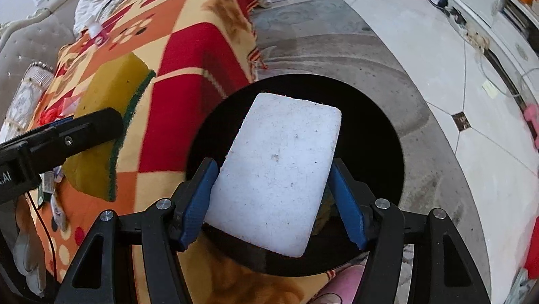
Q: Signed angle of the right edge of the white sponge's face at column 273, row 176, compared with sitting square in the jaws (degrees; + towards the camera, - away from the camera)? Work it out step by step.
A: Normal (right, down, forward): [-0.13, -0.38, -0.92]
Line between the fingertips: [1.00, 0.00, 0.00]
Result: 8
